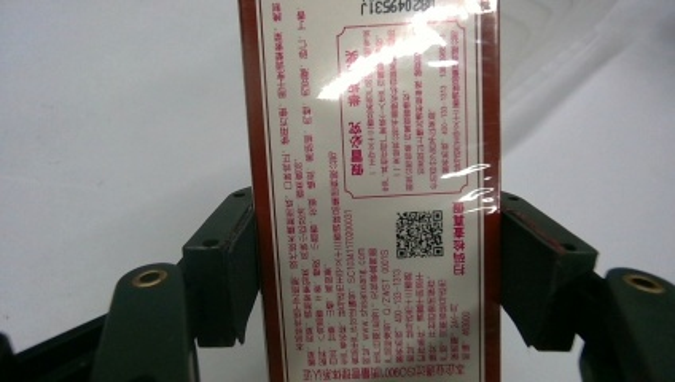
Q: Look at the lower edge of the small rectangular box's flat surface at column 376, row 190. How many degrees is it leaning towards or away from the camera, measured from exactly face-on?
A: 6° away from the camera.
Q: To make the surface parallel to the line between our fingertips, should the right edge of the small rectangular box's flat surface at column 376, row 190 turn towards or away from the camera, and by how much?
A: Turn it 1° away from the camera.
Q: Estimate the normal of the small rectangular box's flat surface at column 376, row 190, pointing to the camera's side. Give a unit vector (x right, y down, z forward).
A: [-0.03, 0.10, -0.99]
